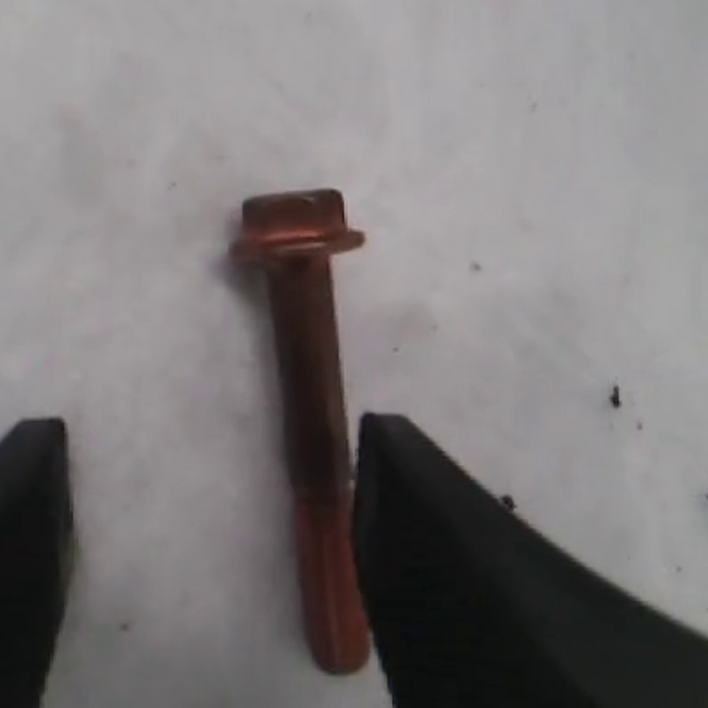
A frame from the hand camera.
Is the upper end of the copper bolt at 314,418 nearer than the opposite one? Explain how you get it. Ends: upper 294,192; lower 338,673
Axis, lower to upper (right, down, forward): (-0.07, -0.98, -0.20)
Result: Yes.
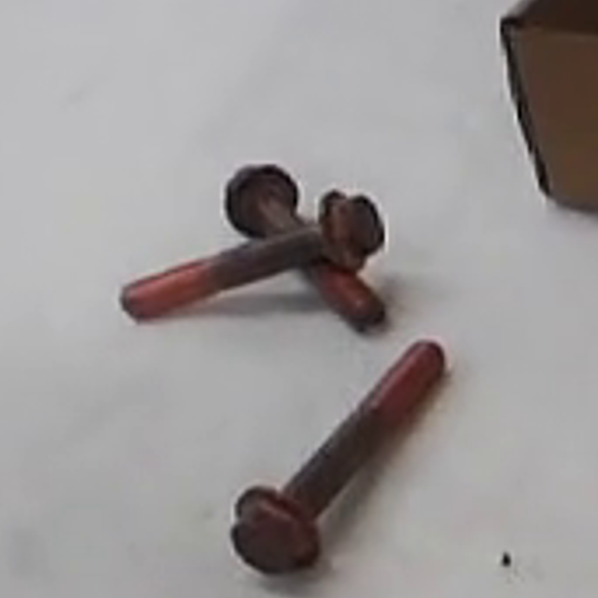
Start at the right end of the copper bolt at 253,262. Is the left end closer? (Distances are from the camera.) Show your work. Ends: left 122,306; right 381,219
Axis, right to left (right, down, forward): (-0.83, 0.28, 0.48)
Result: No.
